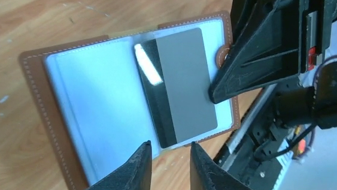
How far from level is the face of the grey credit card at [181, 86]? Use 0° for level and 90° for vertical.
25°.
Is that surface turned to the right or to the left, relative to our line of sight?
Right.
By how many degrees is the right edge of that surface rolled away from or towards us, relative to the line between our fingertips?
24° away.
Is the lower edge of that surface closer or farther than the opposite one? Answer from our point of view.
Farther.
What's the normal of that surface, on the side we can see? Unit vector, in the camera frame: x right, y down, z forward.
[0.40, 0.16, -0.90]
